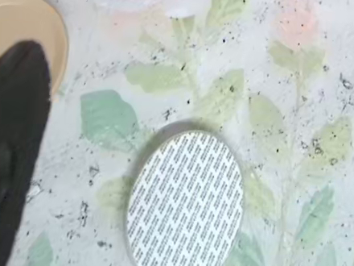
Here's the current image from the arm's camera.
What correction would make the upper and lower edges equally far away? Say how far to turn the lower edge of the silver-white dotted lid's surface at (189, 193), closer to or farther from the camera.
Turn it closer to the camera by 6 degrees.
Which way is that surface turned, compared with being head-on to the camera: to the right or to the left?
Right.
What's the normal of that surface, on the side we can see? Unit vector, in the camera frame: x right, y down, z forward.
(0.25, 0.04, -0.97)
